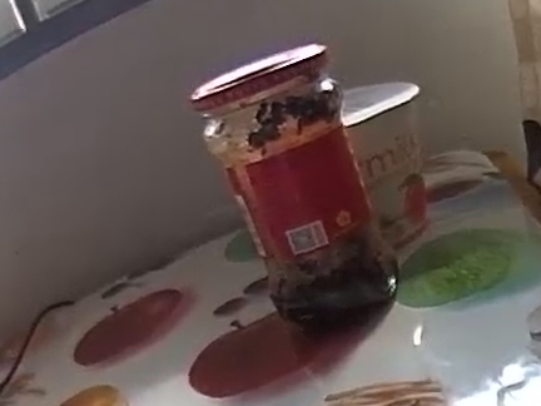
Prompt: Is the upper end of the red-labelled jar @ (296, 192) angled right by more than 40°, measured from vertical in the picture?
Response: Nope.

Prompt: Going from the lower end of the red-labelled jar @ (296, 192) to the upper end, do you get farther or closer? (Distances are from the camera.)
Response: Closer.

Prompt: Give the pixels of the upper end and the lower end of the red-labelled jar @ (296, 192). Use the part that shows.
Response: (251, 62) and (343, 322)

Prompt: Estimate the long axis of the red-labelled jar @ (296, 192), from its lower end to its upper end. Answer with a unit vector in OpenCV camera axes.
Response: [-0.35, -0.91, -0.25]

